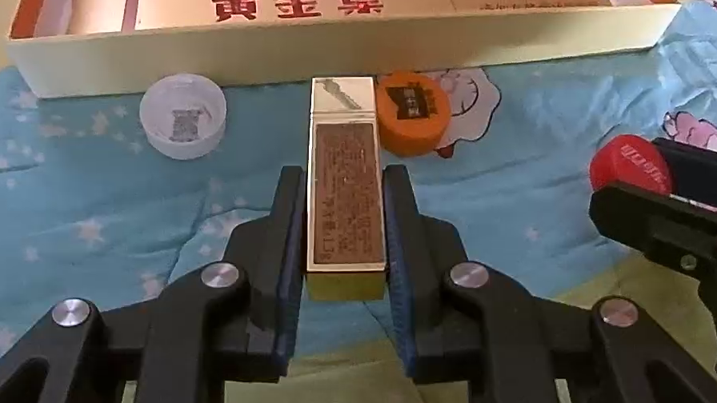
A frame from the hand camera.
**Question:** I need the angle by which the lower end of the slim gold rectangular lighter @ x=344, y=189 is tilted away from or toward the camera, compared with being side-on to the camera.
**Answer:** Toward the camera by 28°

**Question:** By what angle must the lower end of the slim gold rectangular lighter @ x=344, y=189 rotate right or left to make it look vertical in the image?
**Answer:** Turn it left by 2°

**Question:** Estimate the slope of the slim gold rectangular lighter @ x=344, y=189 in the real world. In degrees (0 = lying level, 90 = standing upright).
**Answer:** 0°

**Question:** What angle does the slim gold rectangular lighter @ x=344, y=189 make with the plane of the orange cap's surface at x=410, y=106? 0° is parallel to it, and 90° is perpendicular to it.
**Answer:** 3°

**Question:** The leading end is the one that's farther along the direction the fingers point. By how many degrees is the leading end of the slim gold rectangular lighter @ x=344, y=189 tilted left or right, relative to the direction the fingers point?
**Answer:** Left by 3°

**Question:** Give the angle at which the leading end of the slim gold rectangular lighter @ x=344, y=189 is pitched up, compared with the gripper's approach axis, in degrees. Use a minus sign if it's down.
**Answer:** 33

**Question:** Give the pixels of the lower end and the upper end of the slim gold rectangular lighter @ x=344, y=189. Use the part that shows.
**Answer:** x=349, y=300 and x=339, y=77

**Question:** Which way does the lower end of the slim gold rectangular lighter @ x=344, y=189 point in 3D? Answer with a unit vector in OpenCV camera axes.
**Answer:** [0.05, 0.91, -0.42]

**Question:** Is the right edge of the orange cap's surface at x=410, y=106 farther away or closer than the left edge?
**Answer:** Farther away

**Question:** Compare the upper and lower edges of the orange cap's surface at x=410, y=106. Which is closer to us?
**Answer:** The lower edge

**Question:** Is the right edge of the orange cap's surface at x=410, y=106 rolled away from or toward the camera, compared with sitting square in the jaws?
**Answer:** Away from the camera

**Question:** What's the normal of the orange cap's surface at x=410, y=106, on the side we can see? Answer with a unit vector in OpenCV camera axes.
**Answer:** [0.18, -0.37, -0.91]

